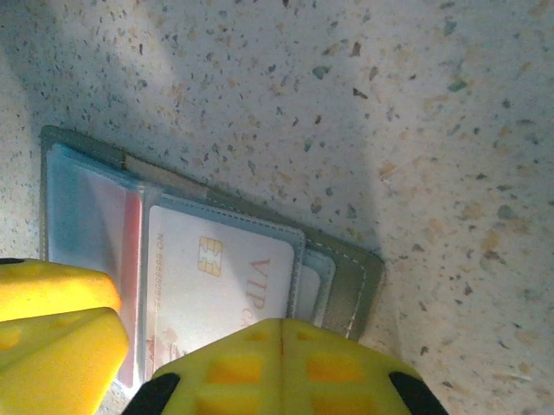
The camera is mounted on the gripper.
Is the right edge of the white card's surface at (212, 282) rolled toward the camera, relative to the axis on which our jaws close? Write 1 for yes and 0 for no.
1
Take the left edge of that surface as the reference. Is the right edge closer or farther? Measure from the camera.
closer
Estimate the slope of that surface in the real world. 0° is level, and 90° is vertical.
3°
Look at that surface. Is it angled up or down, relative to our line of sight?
down
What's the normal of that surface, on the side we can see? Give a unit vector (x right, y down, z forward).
[-0.49, 0.14, -0.86]
